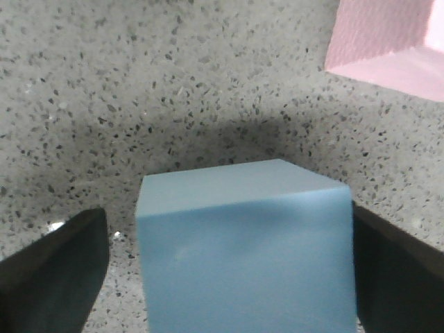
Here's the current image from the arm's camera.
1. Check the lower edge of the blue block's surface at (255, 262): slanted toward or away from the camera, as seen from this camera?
away
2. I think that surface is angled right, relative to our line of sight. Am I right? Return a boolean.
true
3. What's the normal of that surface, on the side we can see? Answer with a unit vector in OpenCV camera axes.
x=0.17, y=0.13, z=-0.98
